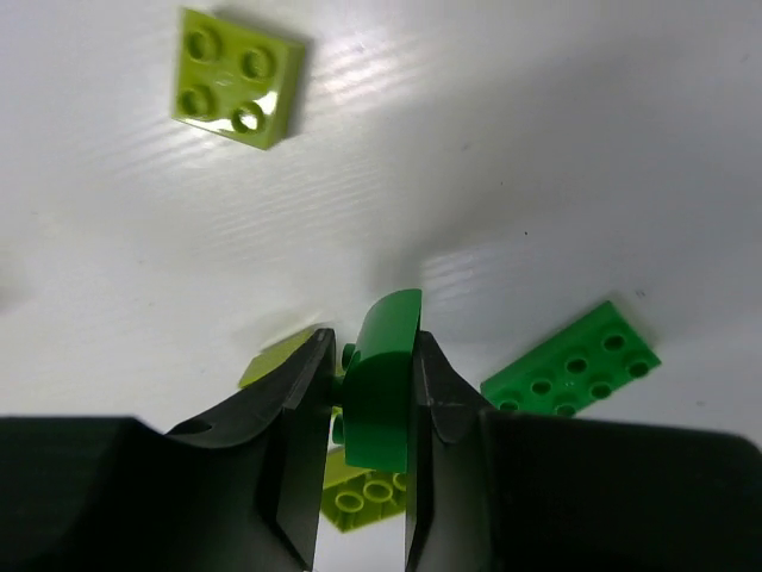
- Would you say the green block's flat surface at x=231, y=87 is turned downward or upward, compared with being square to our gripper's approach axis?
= Up
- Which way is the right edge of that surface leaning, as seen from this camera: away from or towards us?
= Towards
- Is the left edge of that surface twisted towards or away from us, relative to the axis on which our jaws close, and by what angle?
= 5 deg away
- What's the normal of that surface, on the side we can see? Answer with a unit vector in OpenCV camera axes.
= x=-0.10, y=0.42, z=-0.90
